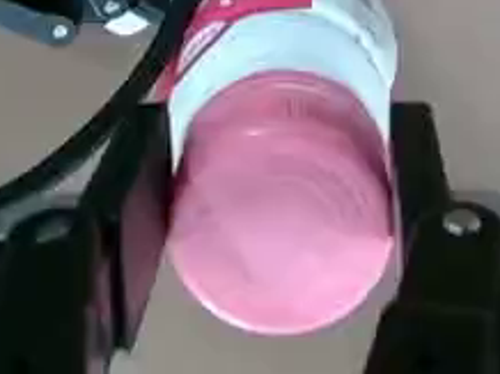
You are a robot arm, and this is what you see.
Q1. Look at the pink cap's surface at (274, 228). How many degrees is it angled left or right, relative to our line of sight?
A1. 6° left

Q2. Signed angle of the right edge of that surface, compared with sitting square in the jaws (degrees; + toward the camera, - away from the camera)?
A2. 2

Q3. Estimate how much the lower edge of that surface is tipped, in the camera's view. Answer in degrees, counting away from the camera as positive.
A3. 13

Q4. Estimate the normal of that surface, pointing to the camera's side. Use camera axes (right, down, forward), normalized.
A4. x=-0.12, y=0.18, z=-0.98

